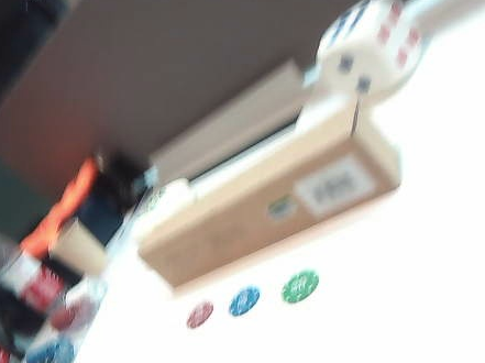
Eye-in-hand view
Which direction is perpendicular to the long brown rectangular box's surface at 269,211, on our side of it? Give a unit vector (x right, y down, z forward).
(-0.24, 0.56, -0.80)
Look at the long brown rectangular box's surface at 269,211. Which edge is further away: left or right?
Left
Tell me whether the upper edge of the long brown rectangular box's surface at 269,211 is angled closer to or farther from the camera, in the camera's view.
Closer
